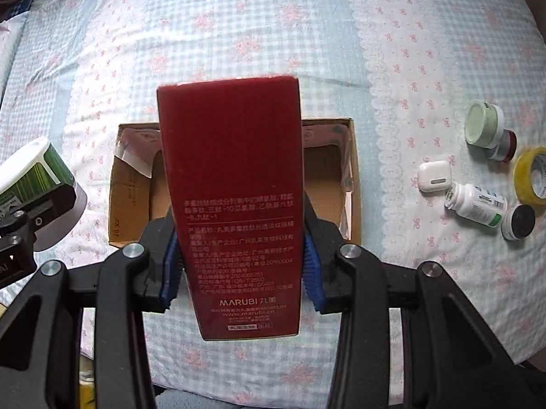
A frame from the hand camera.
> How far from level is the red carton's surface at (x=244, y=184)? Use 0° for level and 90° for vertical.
28°
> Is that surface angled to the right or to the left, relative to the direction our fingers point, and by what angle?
to the left by 1°
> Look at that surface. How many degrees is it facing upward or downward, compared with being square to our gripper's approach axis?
upward by 6°
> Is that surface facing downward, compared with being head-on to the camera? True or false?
true
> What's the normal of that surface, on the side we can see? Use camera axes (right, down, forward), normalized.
[0.09, 0.42, -0.90]
